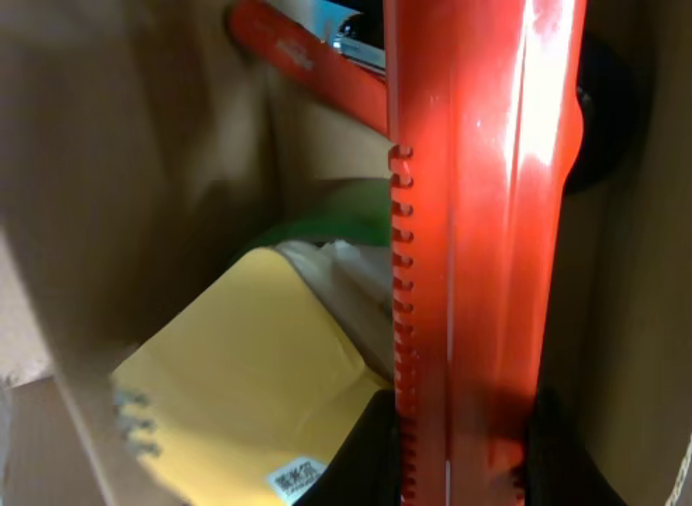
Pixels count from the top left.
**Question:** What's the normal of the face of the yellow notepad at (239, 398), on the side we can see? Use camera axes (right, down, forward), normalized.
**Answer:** (-0.38, 0.20, -0.90)

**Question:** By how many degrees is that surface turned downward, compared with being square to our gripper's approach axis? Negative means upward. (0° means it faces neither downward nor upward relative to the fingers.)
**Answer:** -14

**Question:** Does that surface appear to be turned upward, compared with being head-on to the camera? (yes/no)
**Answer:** No

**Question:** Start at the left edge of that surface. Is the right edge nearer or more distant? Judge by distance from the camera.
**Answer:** Nearer

